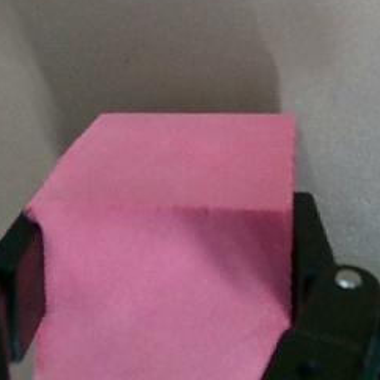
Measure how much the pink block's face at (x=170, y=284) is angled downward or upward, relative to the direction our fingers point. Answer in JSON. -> {"direction": "none", "degrees": 0}
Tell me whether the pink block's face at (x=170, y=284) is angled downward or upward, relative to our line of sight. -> down
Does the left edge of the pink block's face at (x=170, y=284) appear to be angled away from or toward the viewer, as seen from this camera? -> away
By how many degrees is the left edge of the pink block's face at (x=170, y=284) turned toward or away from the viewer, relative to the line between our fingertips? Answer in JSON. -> {"direction": "away", "degrees": 8}
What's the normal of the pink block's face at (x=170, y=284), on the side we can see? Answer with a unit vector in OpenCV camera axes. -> x=-0.17, y=0.37, z=-0.91
